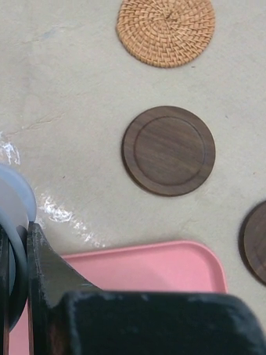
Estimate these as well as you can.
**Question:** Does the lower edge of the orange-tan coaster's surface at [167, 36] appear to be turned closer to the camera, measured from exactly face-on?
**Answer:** yes

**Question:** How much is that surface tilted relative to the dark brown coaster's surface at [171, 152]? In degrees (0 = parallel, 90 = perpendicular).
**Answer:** 1°

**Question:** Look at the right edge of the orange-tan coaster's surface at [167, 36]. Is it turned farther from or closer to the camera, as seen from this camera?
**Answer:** farther

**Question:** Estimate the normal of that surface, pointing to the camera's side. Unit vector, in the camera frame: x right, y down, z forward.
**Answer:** (0.30, -0.15, -0.94)

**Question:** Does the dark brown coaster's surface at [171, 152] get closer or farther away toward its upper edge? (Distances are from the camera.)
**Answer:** farther away

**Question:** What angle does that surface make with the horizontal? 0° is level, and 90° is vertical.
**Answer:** 0°

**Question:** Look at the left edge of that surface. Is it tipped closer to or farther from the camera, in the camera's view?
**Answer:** closer

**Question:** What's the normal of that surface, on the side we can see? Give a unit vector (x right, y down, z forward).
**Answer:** (0.29, -0.16, -0.94)

